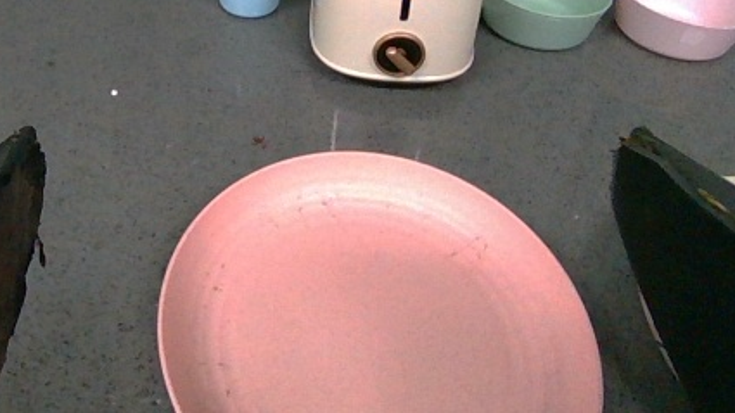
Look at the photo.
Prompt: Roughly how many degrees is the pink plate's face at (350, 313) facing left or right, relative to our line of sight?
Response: Right by 8 degrees

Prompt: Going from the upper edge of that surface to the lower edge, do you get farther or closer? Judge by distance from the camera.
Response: Closer

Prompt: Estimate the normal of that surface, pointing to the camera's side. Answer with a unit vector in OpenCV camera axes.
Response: [0.13, -0.67, -0.73]

